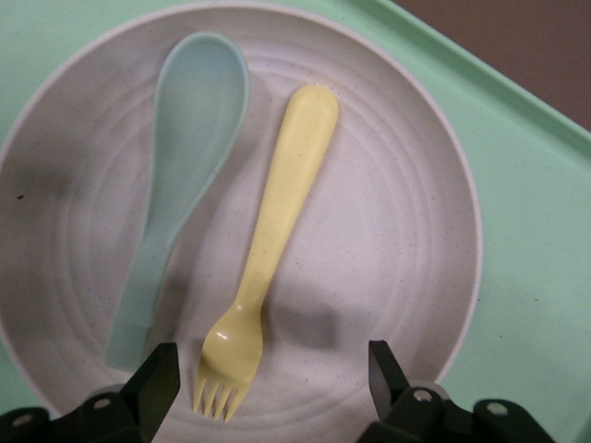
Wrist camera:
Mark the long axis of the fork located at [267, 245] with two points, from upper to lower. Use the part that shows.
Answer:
[321, 85] and [209, 417]
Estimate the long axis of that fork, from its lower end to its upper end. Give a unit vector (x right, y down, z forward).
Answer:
x=0.32, y=-0.95, z=-0.04
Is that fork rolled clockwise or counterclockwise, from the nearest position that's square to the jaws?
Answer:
clockwise
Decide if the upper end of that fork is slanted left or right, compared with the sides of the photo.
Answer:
right
